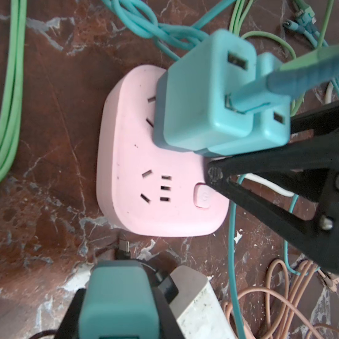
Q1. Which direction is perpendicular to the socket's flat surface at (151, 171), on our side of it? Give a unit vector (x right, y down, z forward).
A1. (0.61, -0.07, -0.79)

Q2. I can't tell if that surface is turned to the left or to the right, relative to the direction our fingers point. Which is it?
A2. right

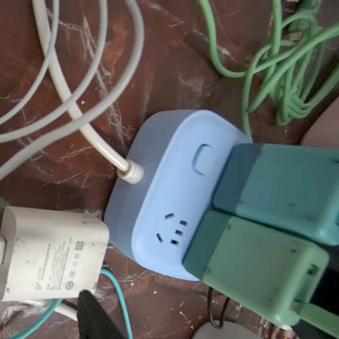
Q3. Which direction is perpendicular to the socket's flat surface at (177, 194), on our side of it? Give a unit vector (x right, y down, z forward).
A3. (0.74, 0.18, -0.64)

